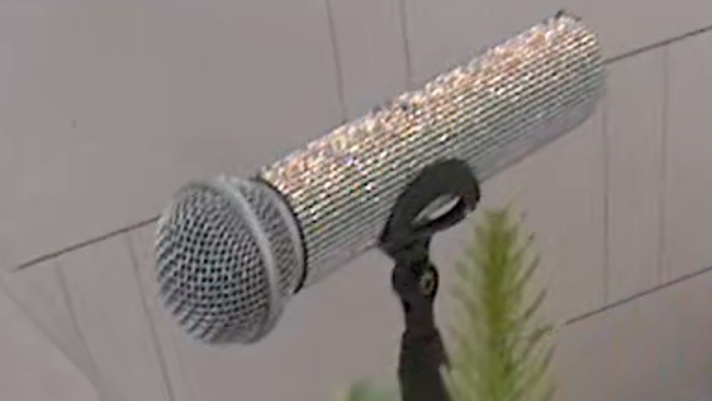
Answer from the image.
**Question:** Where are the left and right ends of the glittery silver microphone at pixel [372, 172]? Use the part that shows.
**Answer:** [161, 295] and [597, 40]

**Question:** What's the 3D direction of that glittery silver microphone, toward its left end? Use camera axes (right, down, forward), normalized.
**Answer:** x=-0.71, y=0.35, z=-0.62

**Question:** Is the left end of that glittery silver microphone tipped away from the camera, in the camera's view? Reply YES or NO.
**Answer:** NO

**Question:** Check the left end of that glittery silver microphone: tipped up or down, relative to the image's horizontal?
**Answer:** Down

